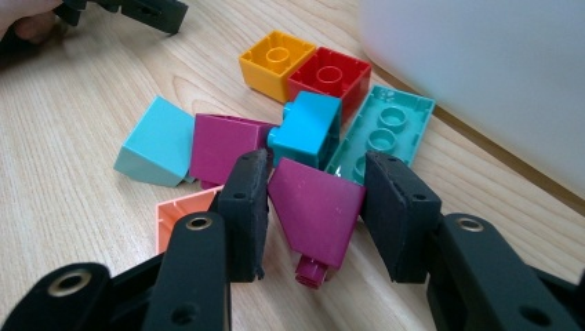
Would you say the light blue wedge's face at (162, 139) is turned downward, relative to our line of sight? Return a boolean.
False
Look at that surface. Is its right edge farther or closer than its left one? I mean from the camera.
Farther
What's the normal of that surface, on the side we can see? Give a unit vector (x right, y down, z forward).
[0.56, -0.27, -0.79]
